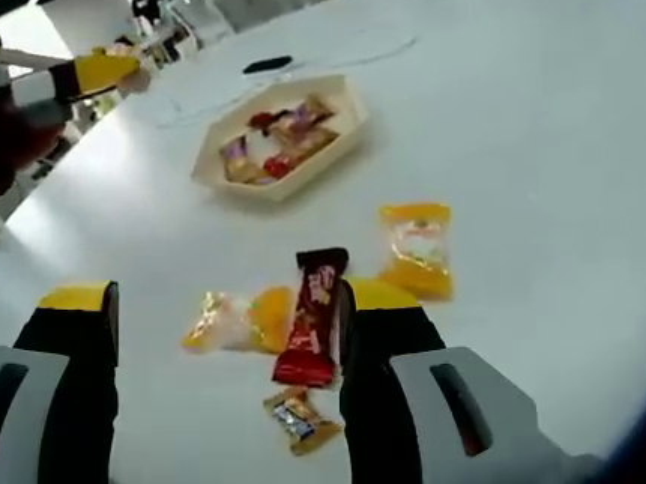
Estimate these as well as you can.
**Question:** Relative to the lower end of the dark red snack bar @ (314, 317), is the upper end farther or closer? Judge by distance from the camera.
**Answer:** Farther.

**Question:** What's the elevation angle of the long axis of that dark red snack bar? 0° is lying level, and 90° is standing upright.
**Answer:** 3 deg.

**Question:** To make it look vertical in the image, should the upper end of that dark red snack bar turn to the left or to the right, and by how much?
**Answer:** Turn it 10 deg to the left.

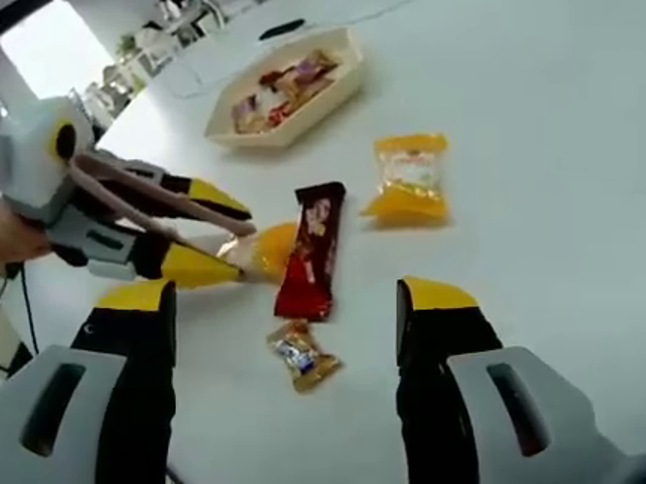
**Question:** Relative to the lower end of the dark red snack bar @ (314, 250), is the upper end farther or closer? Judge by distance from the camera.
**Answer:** Farther.

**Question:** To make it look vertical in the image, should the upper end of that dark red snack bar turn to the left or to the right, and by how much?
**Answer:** Turn it 9 deg to the left.

